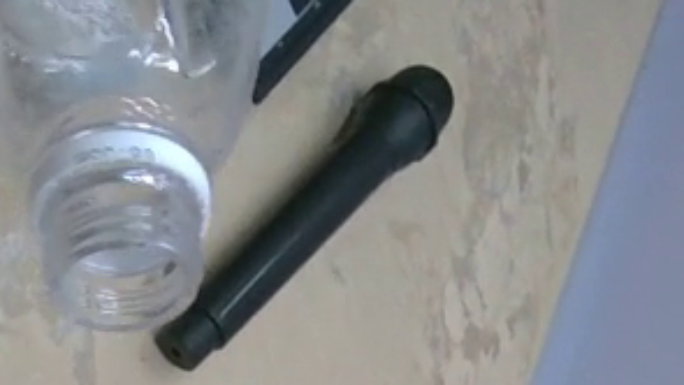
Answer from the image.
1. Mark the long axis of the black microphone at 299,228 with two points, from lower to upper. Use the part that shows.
171,361 and 444,78
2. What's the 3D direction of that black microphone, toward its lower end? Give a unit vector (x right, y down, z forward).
(-0.54, 0.55, -0.64)
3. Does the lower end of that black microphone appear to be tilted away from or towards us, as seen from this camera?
towards
